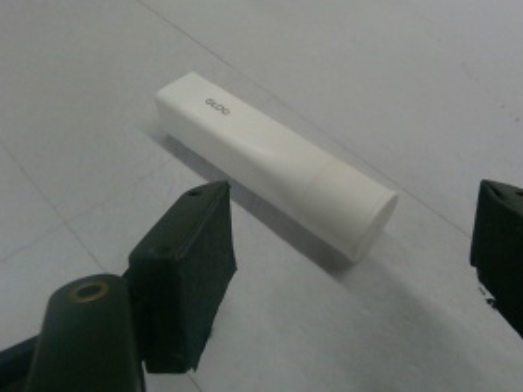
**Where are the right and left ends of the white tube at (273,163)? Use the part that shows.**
(379,231) and (160,89)

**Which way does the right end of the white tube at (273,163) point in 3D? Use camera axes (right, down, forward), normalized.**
x=0.73, y=0.52, z=-0.44

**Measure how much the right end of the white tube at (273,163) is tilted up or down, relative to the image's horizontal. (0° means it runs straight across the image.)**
33° down

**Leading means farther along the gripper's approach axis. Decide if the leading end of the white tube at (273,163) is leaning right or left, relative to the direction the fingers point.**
left

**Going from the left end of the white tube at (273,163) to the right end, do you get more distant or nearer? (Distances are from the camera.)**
nearer

